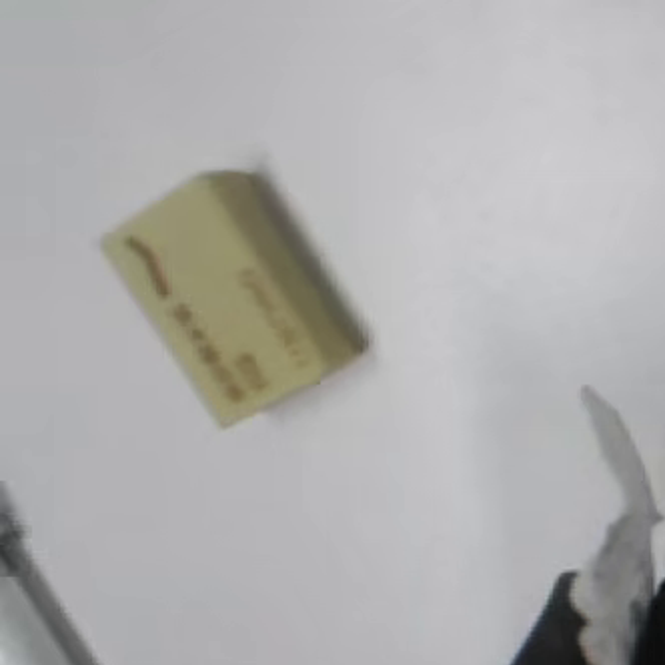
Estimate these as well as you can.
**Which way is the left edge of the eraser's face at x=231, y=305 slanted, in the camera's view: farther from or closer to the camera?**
farther

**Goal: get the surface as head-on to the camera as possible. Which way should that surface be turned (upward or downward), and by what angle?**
turn it up by 14 deg

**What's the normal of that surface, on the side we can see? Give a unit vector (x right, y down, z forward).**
[-0.39, 0.24, -0.89]

